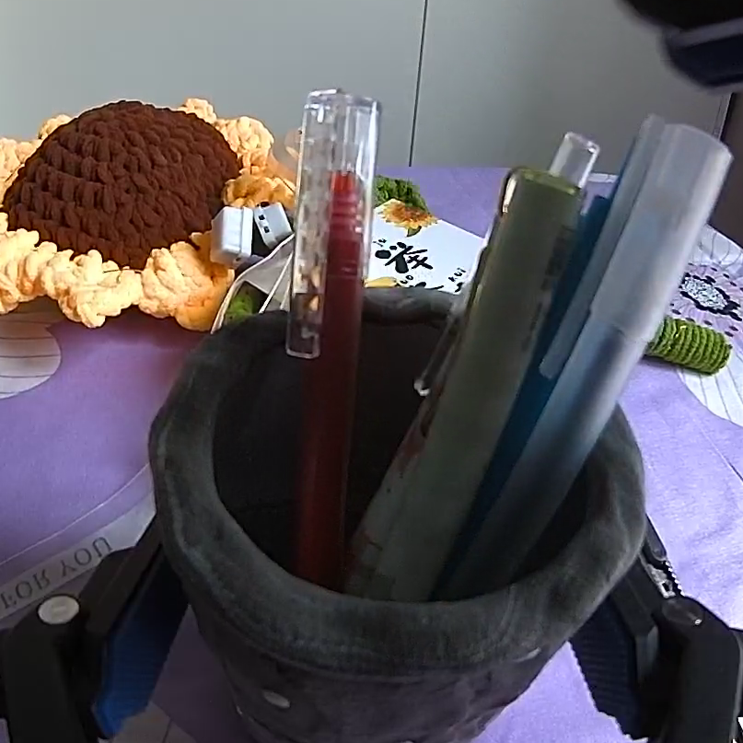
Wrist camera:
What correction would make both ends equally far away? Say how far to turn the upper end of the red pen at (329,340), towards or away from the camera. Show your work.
Ends: upper (343,91); lower (322,589)
Axis, lower to upper (right, down, forward): [0.05, -1.00, -0.07]
Result: Turn it 1 deg away from the camera.
